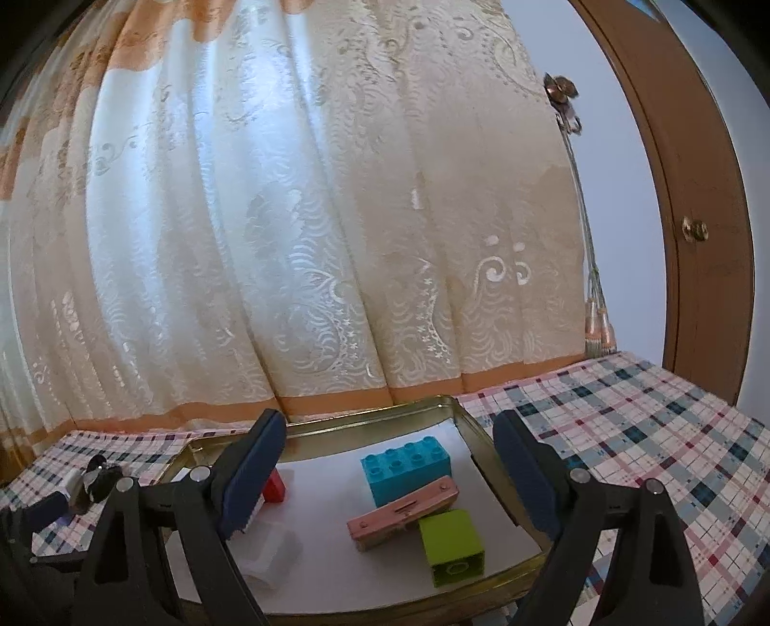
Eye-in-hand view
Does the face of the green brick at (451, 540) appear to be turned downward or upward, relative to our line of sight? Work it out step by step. Normal (right, down, forward): x=-0.18, y=-0.97, z=-0.18
Result: Upward.
